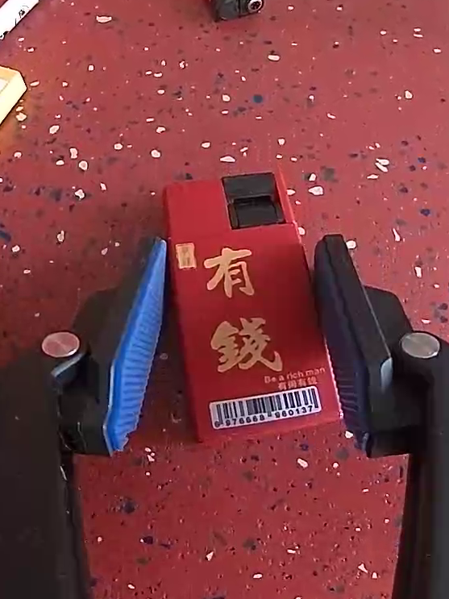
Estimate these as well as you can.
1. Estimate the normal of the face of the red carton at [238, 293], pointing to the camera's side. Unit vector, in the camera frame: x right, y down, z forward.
(-0.01, -0.29, -0.96)
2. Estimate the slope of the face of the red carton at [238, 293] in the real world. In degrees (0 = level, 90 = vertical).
3°
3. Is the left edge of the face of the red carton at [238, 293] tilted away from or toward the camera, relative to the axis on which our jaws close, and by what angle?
toward the camera by 1°
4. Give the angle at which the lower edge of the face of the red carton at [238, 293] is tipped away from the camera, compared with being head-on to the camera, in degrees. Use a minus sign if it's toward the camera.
-18
